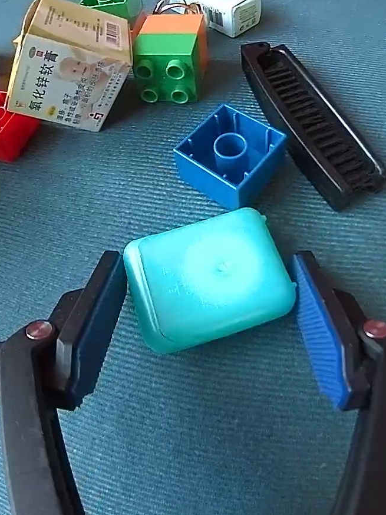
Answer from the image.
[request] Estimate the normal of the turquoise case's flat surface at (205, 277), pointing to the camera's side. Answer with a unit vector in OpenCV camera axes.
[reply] (-0.05, -0.33, -0.94)
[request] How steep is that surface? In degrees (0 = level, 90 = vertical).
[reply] 6 deg
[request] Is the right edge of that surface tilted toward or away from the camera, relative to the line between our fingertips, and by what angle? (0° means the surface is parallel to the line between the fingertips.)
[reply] 1 deg toward
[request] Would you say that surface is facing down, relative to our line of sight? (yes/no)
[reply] no
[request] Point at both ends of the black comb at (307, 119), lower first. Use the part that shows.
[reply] (359, 202) and (250, 39)
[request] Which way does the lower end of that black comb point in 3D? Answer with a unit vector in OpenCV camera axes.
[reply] (0.27, 0.87, -0.41)
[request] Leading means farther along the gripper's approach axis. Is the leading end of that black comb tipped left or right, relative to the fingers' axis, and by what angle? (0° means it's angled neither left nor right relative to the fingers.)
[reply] 20 deg left
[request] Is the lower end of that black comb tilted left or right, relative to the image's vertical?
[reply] right
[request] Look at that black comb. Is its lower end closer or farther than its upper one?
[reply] closer
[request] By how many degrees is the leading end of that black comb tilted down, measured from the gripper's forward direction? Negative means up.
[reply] -36
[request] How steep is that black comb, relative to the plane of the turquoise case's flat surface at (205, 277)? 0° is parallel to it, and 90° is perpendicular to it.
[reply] 4 deg
